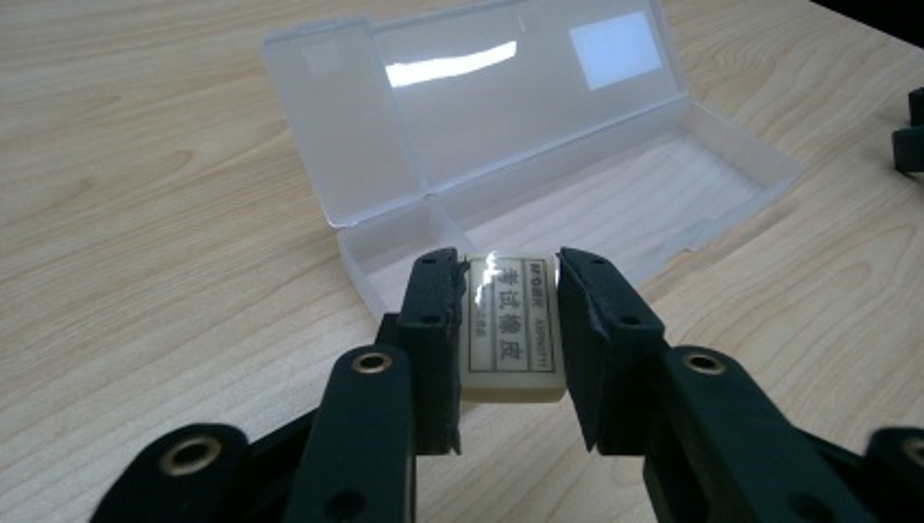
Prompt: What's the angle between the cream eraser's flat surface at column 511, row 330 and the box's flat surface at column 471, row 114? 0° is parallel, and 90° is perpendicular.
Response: 43 degrees

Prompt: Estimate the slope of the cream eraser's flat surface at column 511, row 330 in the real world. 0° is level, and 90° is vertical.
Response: 4 degrees

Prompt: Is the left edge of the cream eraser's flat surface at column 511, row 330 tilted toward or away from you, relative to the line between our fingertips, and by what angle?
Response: 2 degrees toward me

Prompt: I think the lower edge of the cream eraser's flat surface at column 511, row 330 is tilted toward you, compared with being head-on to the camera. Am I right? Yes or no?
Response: yes

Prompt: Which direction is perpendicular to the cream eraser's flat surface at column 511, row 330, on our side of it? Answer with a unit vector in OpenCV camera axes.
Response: [0.03, -0.59, -0.81]

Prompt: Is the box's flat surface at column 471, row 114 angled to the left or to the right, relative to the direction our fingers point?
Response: to the right

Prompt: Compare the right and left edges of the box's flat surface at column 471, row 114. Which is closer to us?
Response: the left edge

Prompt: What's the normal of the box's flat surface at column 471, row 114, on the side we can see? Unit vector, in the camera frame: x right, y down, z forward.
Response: [0.47, -0.01, -0.88]

